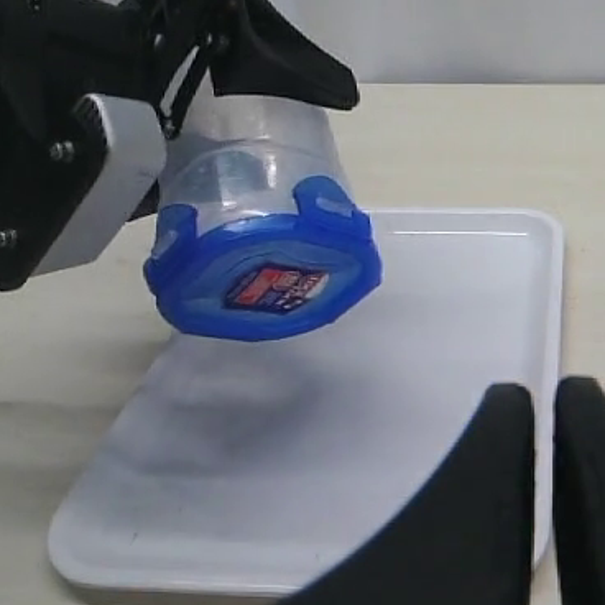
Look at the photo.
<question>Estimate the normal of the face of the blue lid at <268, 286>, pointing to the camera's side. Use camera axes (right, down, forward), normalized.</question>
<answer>(0.24, 0.79, -0.57)</answer>
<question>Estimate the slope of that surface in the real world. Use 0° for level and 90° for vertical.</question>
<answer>70°.</answer>
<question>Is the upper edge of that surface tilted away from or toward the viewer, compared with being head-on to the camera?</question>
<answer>Toward the viewer.</answer>
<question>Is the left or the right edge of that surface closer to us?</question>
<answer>The left edge.</answer>
